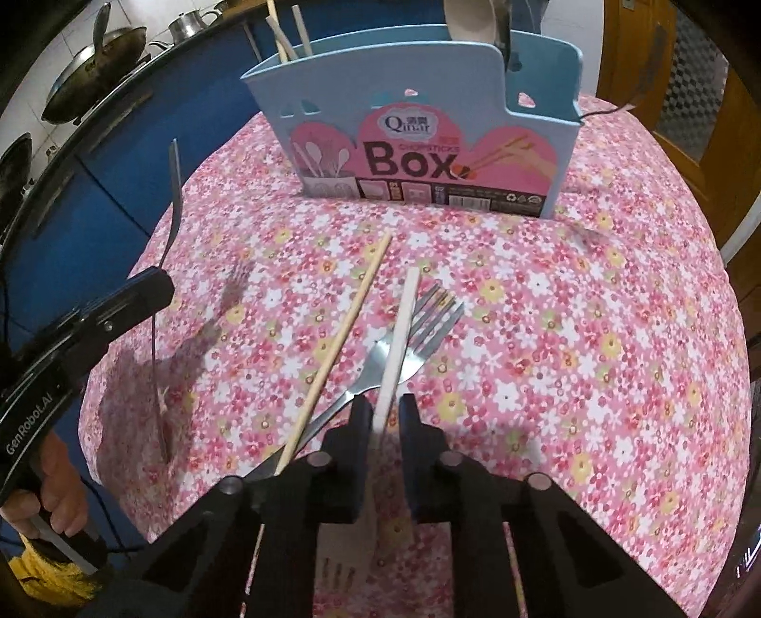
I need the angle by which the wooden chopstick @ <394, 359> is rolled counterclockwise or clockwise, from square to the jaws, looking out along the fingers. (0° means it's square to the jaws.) CW by 16°
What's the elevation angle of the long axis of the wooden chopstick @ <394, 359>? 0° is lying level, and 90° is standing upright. 4°
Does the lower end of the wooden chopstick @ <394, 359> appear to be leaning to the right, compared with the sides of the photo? no
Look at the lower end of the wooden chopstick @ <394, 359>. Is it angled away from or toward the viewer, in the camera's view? toward
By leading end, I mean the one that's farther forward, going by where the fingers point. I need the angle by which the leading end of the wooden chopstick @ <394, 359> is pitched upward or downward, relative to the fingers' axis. up by 58°
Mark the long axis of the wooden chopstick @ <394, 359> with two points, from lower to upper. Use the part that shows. <372, 451> and <415, 267>
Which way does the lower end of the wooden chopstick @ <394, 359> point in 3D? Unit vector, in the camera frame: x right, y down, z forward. [-0.23, 0.90, -0.36]
